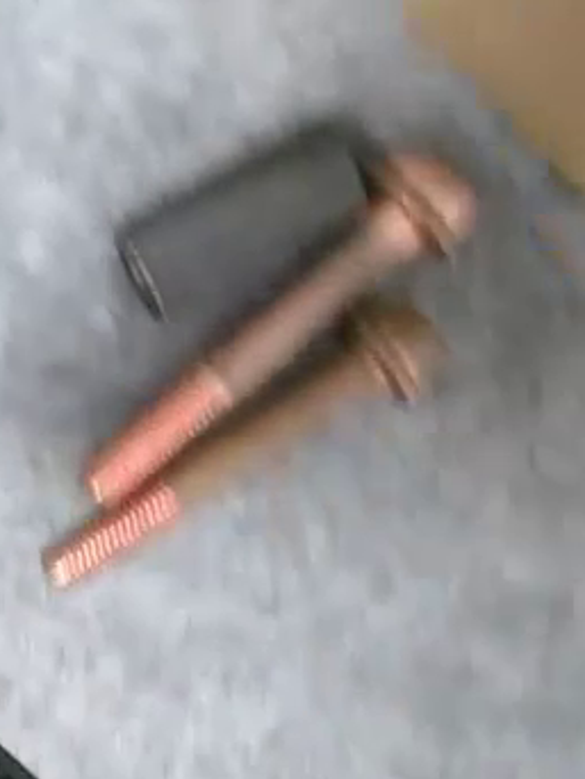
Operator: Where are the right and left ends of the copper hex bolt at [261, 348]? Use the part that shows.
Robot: [460, 178] and [90, 493]
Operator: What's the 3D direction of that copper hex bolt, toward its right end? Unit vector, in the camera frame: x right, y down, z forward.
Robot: x=0.76, y=-0.66, z=-0.01
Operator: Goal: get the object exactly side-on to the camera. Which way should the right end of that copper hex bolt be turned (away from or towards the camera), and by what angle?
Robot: 0°
